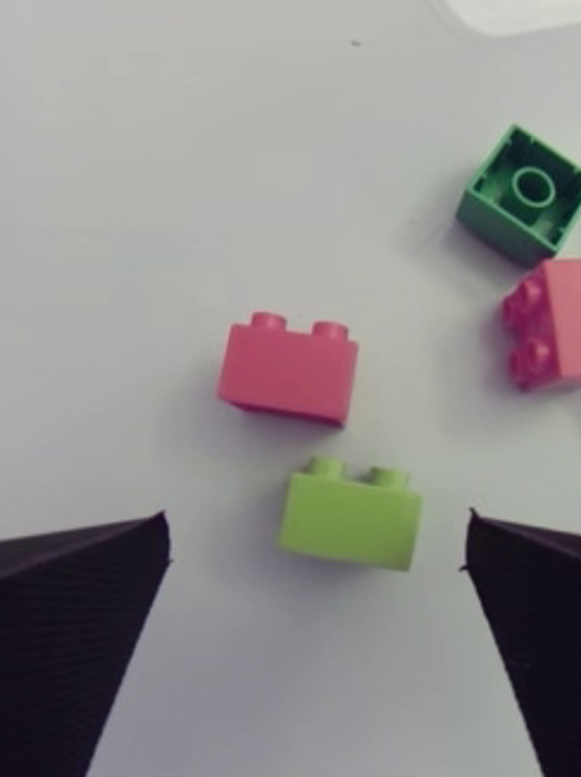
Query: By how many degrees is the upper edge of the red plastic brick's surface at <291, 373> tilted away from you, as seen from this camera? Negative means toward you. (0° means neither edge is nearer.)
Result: 10
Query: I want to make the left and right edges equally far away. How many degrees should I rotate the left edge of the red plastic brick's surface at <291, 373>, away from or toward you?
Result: turn it 6 degrees toward me
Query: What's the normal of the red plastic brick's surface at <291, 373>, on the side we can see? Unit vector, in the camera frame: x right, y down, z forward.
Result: x=-0.10, y=-0.14, z=-0.98
